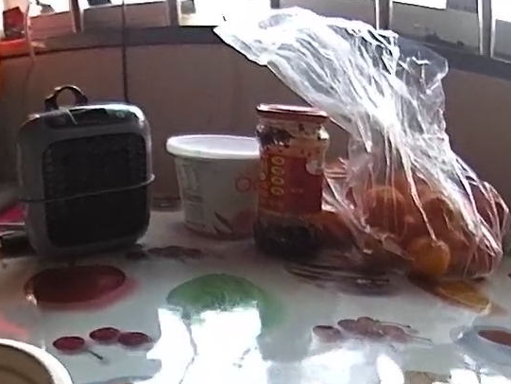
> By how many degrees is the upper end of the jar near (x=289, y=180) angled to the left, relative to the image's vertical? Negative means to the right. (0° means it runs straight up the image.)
-2
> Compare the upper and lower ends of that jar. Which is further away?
lower
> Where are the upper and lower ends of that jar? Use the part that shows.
(x=291, y=105) and (x=284, y=256)
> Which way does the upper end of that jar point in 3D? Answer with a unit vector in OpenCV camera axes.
[0.05, -0.97, -0.23]
